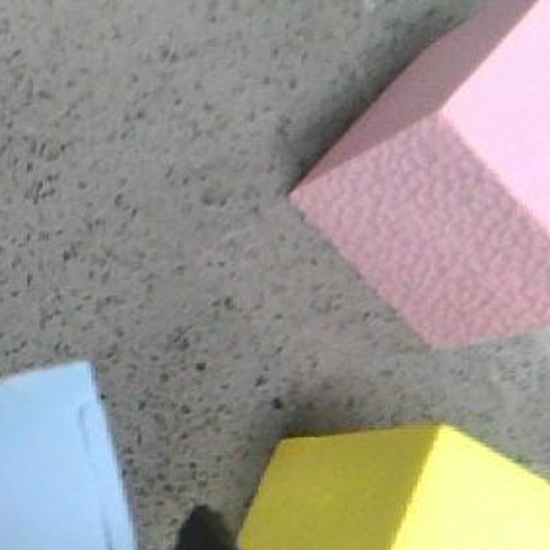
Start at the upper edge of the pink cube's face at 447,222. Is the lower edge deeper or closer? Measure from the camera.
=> Deeper
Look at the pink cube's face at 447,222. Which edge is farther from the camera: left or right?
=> Left
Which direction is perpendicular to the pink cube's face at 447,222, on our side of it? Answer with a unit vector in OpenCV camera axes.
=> x=-0.58, y=0.66, z=-0.48
